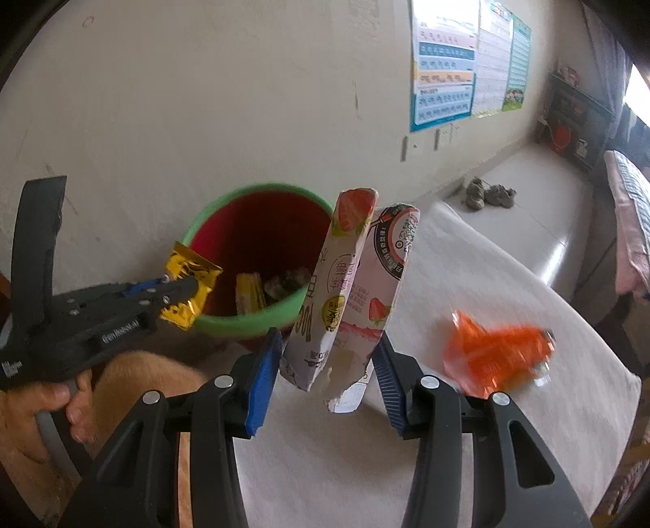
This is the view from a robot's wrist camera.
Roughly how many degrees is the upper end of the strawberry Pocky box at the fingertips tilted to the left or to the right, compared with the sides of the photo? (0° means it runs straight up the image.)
Right by 20 degrees.

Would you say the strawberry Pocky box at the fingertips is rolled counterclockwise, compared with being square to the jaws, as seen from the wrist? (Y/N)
N

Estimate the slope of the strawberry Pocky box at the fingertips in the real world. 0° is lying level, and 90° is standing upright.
33 degrees.

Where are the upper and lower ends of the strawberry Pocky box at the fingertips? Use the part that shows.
(365, 186) and (293, 386)

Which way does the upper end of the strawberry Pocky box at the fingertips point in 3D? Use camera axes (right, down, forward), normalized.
[0.33, -0.94, -0.04]

